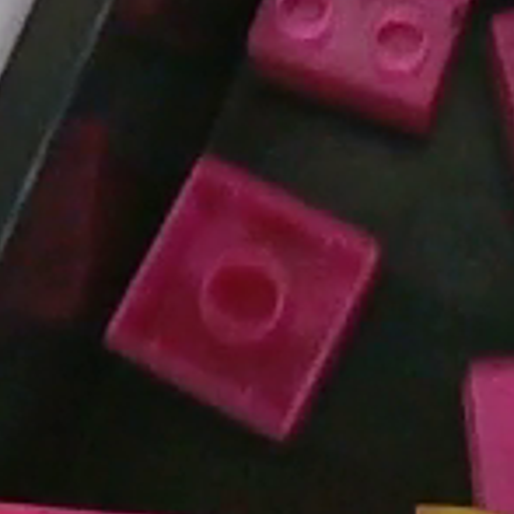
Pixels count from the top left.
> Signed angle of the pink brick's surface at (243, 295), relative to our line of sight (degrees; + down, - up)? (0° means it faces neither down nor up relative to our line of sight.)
-4
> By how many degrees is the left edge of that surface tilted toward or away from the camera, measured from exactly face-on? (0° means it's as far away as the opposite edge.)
5° away from the camera
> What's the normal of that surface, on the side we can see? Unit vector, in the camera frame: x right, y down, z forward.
x=-0.07, y=-0.10, z=-0.99
